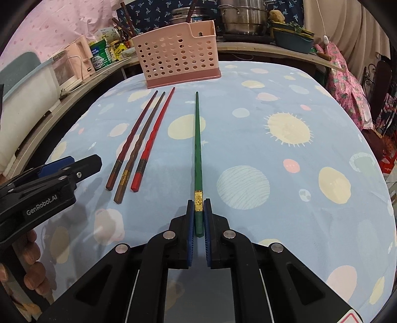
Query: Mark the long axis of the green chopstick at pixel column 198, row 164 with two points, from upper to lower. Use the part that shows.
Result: column 196, row 91 and column 199, row 237
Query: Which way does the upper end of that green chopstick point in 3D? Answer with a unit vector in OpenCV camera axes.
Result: [-0.02, -0.75, 0.66]
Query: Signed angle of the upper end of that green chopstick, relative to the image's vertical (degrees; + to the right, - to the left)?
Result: -1
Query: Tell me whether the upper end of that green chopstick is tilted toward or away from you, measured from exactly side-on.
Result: Away.
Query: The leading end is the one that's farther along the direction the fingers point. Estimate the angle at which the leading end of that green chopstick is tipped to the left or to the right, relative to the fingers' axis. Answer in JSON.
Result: {"direction": "left", "degrees": 2}
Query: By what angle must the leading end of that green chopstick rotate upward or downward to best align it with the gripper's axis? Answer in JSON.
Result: {"turn": "down", "degrees": 36}
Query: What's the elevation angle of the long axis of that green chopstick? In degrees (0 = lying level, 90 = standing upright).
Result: 1 degree.
